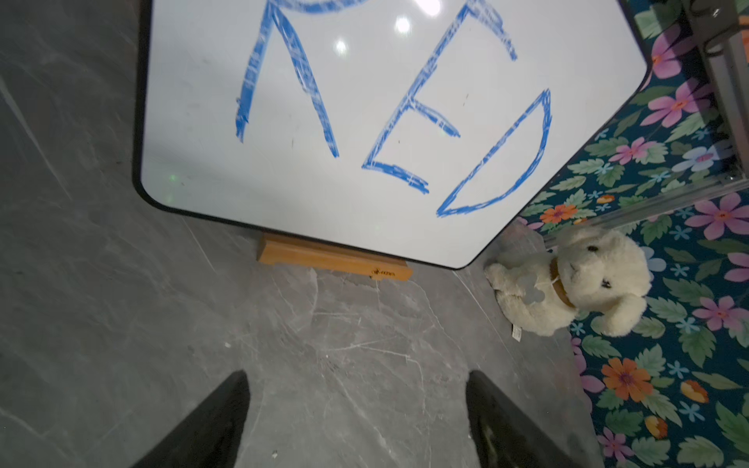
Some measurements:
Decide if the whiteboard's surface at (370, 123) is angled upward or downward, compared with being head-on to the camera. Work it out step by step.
Normal (right, down, forward): x=0.32, y=0.67, z=-0.67
Result: Downward.
